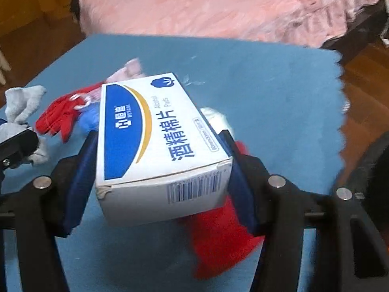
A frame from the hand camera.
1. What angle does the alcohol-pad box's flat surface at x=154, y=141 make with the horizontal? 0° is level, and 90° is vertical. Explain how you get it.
Normal (right, down, forward): [0.01, -0.71, -0.70]
Up: [-0.12, -0.61, -0.79]
Result: 11°
